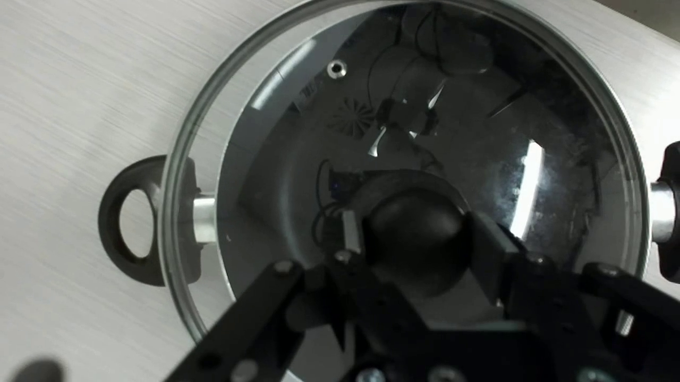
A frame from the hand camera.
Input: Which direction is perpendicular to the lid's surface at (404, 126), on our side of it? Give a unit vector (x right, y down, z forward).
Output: (-0.04, 0.06, -1.00)
